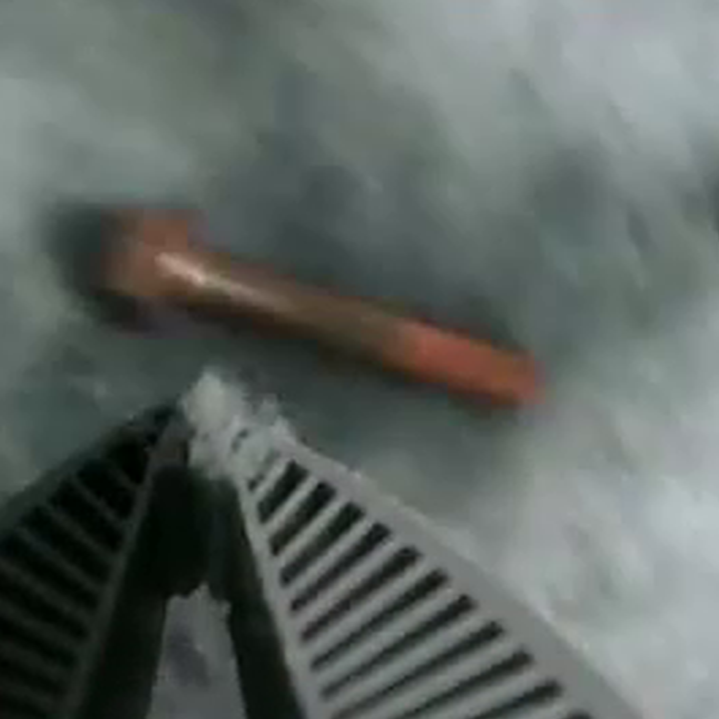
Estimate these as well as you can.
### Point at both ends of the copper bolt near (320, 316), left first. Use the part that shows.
(106, 245) and (538, 389)

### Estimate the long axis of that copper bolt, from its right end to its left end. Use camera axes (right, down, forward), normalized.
x=-0.90, y=-0.29, z=-0.31

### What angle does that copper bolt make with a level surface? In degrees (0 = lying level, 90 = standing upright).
1 degree.

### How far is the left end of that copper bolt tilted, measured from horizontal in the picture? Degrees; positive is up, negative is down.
18

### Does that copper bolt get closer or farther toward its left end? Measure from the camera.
Closer.

